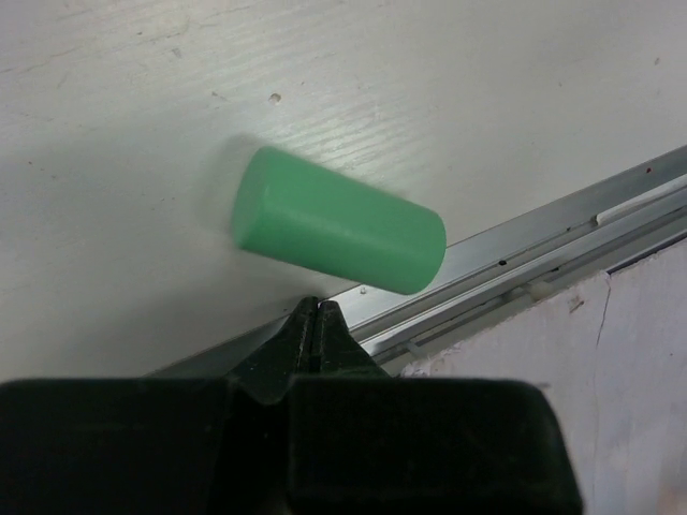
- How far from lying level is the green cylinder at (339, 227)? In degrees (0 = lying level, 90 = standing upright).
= 3 degrees
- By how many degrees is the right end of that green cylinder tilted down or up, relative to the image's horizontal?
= 19 degrees down
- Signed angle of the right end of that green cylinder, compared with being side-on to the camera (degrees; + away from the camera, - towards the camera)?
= 23
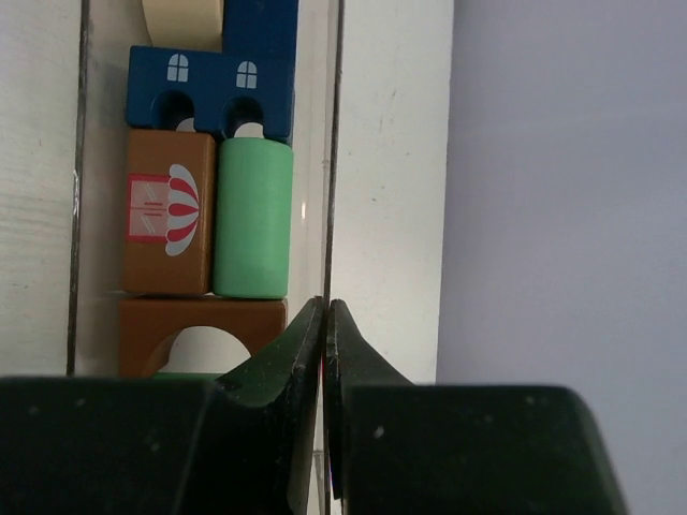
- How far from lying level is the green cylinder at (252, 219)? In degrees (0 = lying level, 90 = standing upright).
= 1 degree
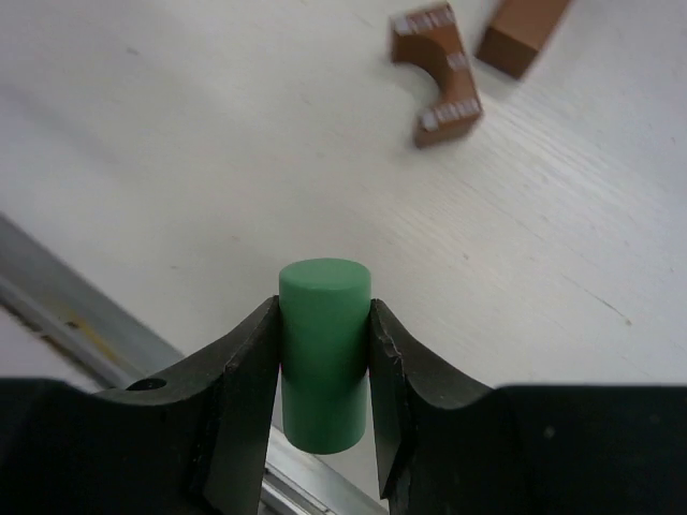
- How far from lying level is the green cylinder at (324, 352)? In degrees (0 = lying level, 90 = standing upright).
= 19 degrees
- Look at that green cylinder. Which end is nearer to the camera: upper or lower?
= Upper
